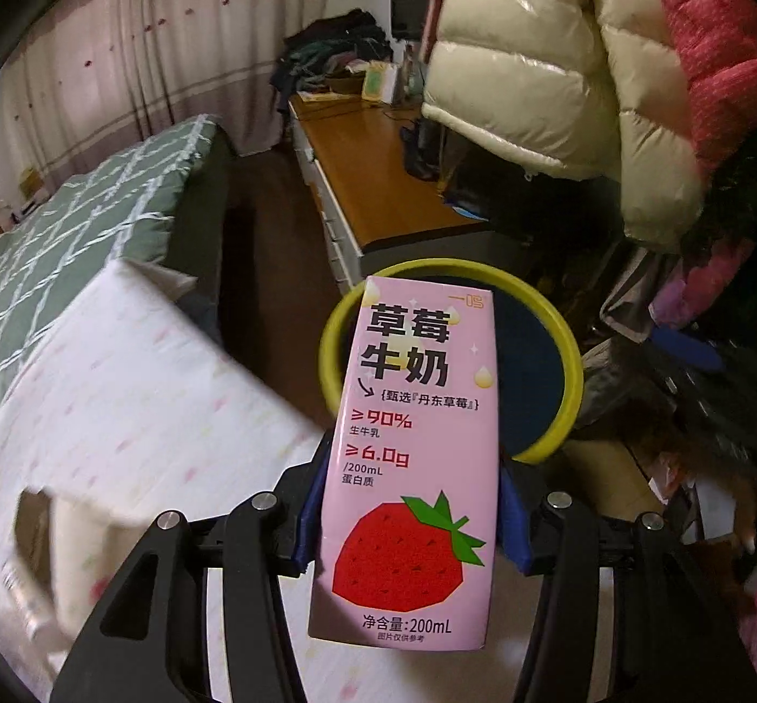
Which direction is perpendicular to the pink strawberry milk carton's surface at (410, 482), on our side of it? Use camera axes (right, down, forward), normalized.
x=-0.02, y=-0.50, z=-0.86
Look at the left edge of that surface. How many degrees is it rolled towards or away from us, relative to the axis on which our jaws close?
towards by 2°
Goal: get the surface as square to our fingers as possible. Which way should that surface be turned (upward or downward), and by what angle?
turn it down by 45°
